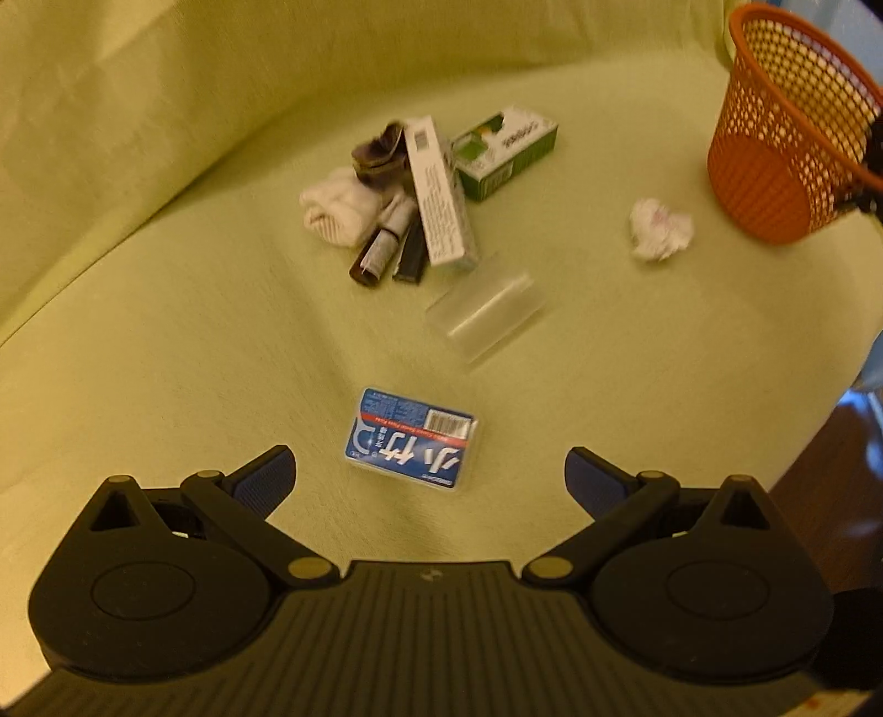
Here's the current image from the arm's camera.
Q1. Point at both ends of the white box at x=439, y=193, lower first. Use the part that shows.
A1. x=458, y=269 and x=419, y=117

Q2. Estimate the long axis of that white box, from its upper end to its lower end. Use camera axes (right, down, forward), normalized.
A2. x=0.21, y=0.98, z=-0.04

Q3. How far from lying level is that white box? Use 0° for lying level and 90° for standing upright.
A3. 18°

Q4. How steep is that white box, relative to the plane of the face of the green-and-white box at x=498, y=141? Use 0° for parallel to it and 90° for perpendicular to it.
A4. 15°

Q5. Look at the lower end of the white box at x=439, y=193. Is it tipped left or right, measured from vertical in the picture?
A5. Right

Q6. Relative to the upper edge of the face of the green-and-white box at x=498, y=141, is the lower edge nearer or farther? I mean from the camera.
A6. Nearer

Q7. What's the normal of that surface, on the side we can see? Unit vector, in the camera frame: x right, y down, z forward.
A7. x=0.04, y=-0.31, z=-0.95

